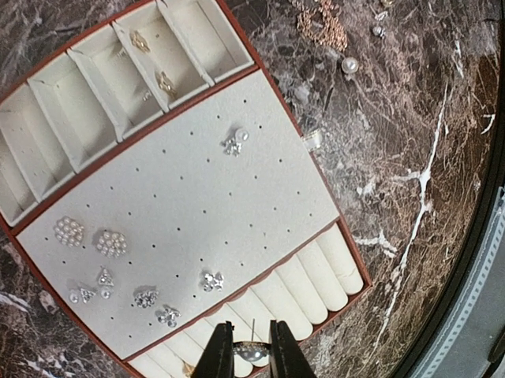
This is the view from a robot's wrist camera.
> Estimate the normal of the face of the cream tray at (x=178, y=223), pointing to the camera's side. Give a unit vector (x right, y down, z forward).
(0.29, 0.11, -0.95)
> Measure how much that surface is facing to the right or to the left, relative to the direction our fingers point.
17 degrees to the right
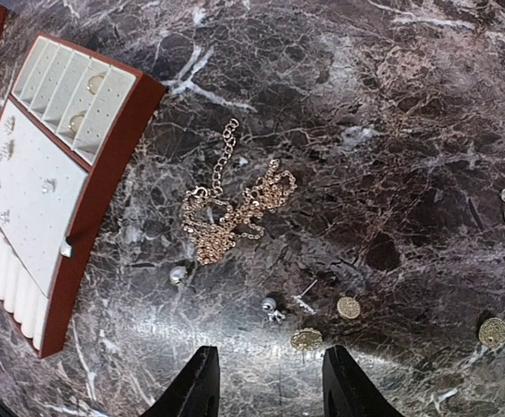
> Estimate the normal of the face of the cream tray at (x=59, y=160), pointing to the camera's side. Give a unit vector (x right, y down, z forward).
(-0.29, -0.04, -0.96)
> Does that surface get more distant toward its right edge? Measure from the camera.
nope
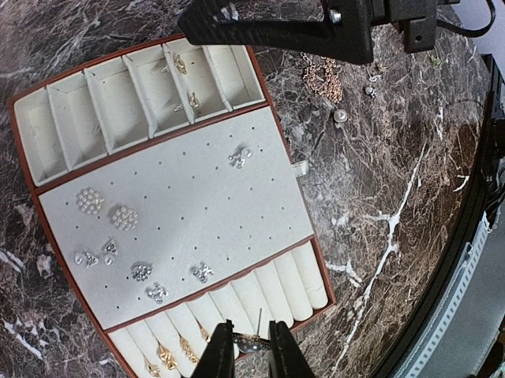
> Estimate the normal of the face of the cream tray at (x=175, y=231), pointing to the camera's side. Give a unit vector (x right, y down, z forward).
(0.35, 0.02, -0.94)
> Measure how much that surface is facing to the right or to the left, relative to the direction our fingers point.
22 degrees to the right
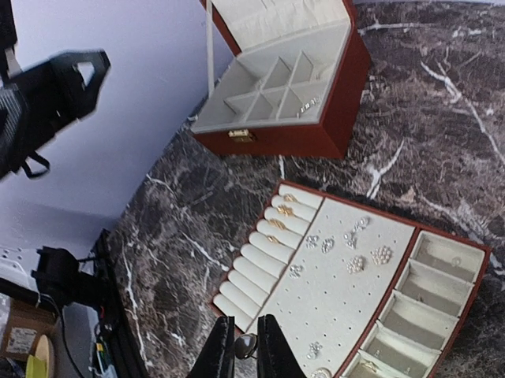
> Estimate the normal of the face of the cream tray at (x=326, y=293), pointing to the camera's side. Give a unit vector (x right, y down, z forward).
(-0.60, -0.47, -0.65)
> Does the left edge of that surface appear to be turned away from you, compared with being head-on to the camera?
yep
